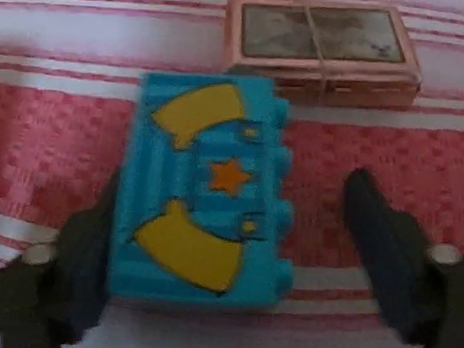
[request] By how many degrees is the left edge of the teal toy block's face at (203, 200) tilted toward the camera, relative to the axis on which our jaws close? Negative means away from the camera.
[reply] 2
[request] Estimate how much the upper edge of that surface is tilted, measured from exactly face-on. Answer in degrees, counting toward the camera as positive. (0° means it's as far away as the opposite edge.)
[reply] -19
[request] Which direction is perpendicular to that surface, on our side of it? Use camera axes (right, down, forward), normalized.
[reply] x=0.02, y=-0.39, z=-0.92
